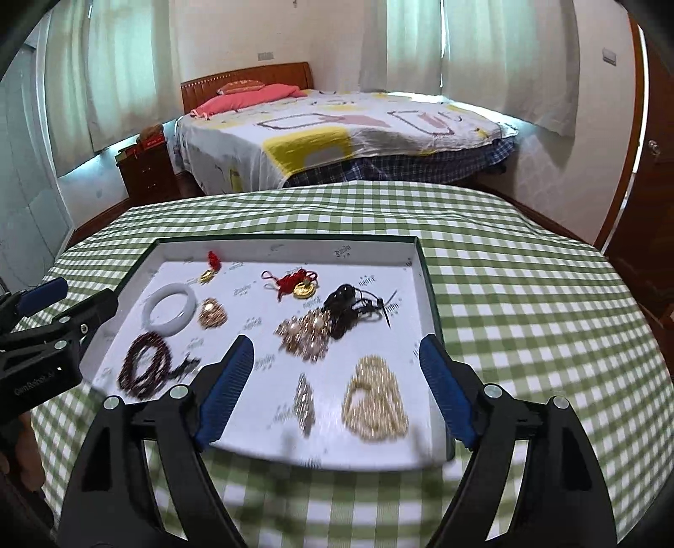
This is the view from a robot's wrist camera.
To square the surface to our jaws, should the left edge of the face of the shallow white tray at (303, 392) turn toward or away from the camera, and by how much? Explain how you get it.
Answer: Normal (right, down, forward): x=-0.04, y=-0.73, z=-0.68
Line between the fingertips: x=1.00, y=0.00, z=0.00
Result: Turn it toward the camera by 3 degrees.
